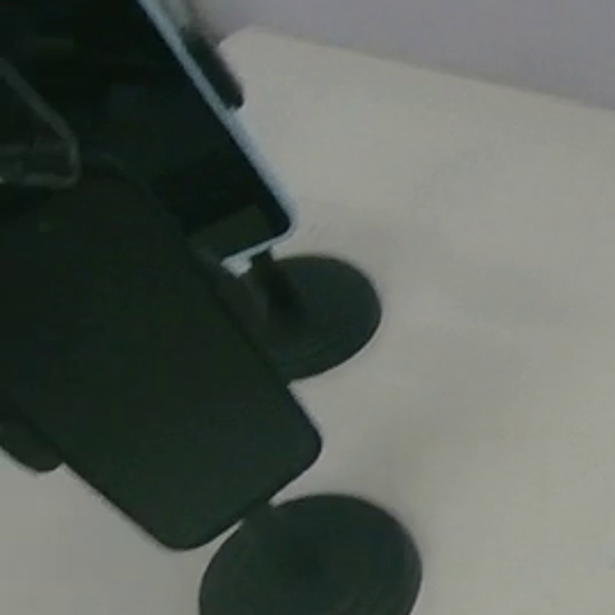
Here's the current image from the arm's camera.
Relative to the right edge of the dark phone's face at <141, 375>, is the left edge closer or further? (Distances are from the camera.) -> closer
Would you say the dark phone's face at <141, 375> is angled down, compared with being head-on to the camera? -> yes
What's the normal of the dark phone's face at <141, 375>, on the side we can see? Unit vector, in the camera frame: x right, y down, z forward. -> [0.51, 0.34, -0.79]
